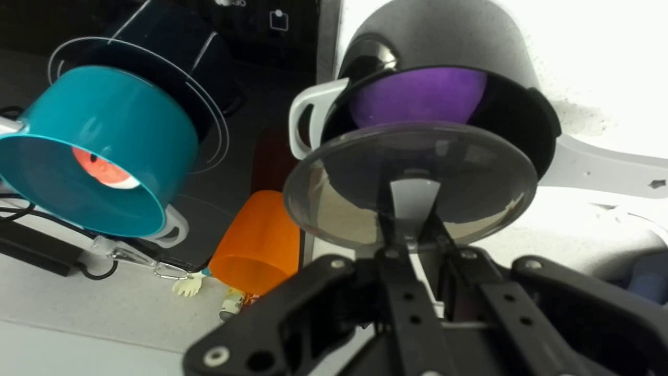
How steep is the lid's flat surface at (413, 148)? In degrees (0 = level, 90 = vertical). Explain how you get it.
Normal (right, down, forward): (-0.04, 0.83, -0.56)
Up: (-0.15, 0.78, -0.61)
Result: 8°
